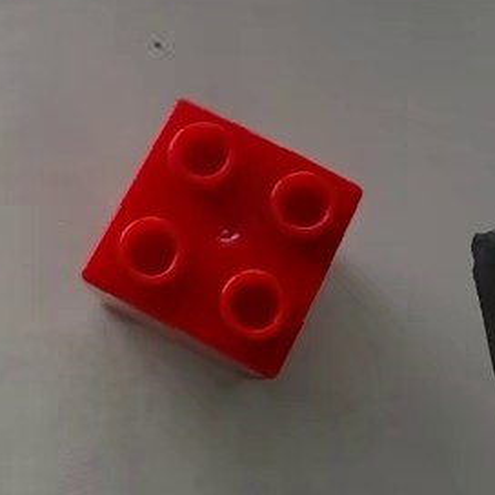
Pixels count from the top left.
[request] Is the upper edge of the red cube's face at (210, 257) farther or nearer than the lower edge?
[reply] farther
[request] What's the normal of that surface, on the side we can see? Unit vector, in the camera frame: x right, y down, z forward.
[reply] (0.05, -0.16, -0.99)
